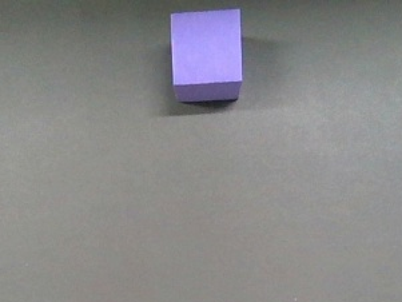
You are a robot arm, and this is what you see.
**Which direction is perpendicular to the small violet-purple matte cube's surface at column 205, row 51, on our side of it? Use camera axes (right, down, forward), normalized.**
[-0.03, -0.14, -0.99]

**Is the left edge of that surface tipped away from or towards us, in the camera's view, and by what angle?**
away by 2°

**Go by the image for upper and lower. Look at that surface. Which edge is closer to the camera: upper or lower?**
lower

